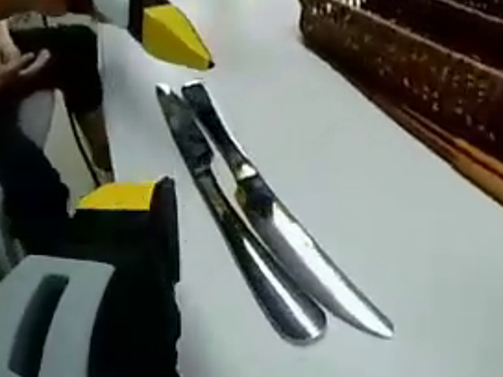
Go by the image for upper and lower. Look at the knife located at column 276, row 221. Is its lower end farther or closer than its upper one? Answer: closer
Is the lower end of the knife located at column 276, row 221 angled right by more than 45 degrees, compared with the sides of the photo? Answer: no
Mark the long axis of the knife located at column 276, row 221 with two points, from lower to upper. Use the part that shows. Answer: column 382, row 344 and column 190, row 83
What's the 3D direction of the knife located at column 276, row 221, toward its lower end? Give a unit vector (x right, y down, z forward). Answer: [0.38, 0.60, -0.70]
